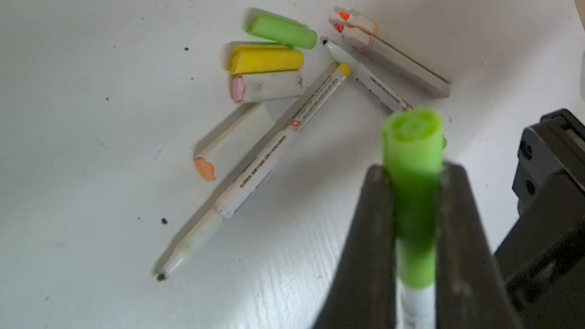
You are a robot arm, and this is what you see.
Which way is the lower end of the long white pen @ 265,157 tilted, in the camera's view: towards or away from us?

towards us

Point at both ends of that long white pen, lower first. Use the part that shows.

159,281 and 346,64

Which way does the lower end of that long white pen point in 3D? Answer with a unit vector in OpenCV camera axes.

x=-0.59, y=0.67, z=-0.45

